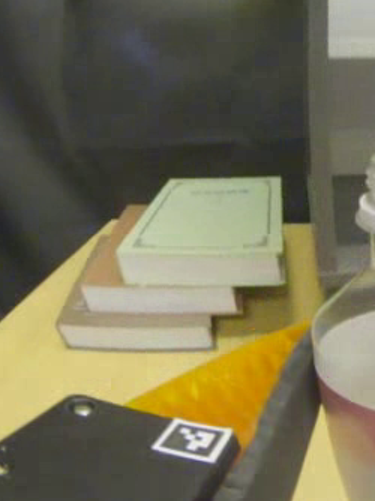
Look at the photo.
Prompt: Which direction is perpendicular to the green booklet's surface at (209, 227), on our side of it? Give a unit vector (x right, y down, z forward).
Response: (-0.14, -0.87, -0.47)

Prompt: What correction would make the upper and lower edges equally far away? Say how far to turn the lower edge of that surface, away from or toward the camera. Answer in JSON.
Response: {"turn": "away", "degrees": 65}

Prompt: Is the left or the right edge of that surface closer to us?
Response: right

